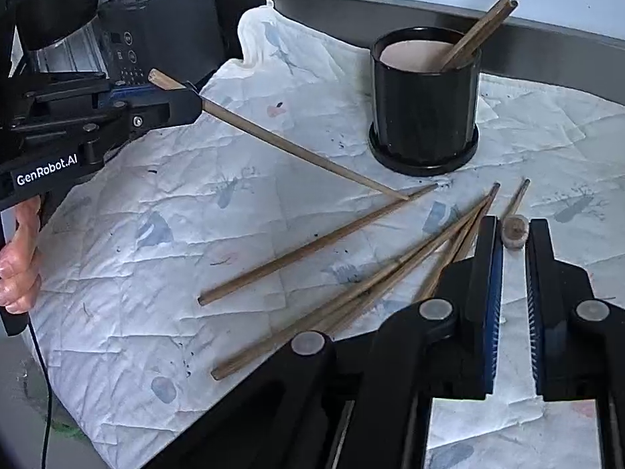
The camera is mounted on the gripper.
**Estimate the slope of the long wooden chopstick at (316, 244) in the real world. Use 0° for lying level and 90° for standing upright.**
0°.

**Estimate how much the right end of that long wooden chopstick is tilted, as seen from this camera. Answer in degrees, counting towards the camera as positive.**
-8

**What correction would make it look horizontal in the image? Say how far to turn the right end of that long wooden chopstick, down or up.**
Turn it 26° down.

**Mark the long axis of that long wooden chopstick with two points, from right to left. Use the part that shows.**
(435, 184) and (198, 301)

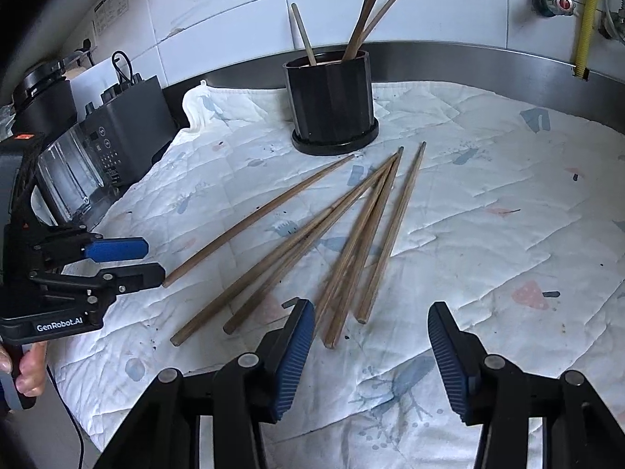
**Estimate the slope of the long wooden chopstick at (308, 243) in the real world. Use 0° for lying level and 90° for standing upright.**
1°.

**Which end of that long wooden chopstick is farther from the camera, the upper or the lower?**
Upper.

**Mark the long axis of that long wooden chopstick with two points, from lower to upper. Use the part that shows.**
(224, 331) and (395, 157)

